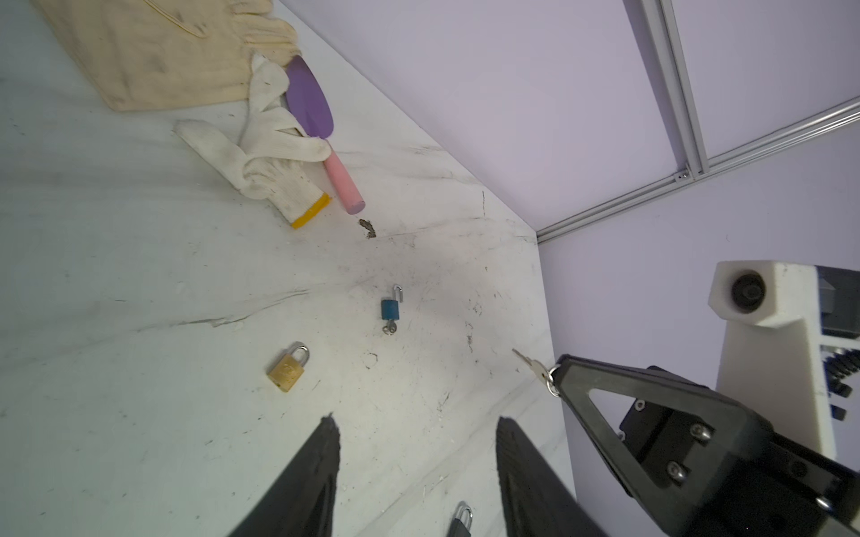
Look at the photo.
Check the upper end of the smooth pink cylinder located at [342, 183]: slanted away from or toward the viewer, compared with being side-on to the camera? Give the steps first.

Ends: upper [326, 152]; lower [358, 212]
Axis, lower to upper (right, down, forward): (-0.51, -0.84, 0.18)
Result: away

